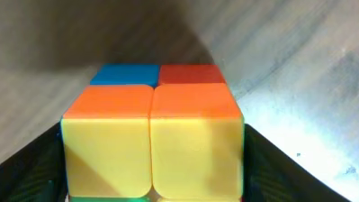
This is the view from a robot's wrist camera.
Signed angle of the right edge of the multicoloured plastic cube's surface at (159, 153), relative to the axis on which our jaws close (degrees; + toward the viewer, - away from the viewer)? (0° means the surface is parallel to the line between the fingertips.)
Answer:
3
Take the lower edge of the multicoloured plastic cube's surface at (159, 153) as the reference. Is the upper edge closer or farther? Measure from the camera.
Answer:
Closer.
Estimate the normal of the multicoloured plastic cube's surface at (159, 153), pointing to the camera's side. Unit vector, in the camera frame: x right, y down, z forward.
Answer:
x=0.03, y=0.36, z=-0.93
